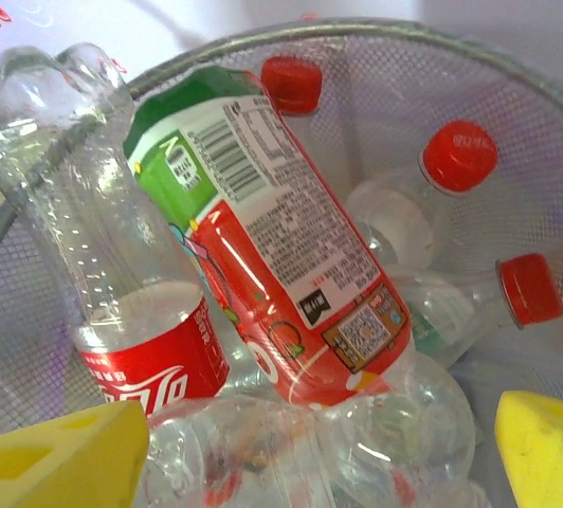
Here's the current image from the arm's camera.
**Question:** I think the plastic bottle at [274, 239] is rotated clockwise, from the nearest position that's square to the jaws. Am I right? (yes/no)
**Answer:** no

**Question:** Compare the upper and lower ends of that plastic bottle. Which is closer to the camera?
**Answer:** lower

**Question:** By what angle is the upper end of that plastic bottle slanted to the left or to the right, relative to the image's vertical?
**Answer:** left by 31 degrees

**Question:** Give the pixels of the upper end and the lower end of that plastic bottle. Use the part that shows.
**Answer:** [178, 81] and [363, 388]

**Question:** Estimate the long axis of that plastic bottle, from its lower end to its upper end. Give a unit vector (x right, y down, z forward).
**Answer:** [-0.51, -0.85, 0.10]

